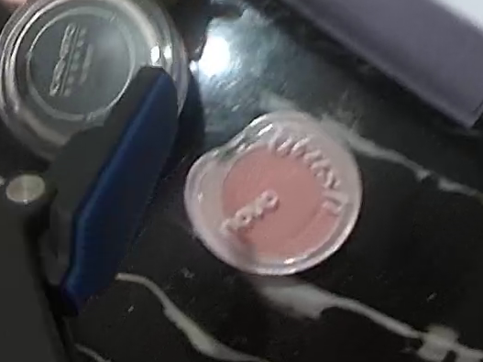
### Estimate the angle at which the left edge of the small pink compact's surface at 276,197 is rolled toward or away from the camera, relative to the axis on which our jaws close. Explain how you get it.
Normal (right, down, forward): (-0.13, -0.18, -0.97)
Line between the fingertips: (0.99, 0.04, -0.17)
Result: 1 deg toward the camera

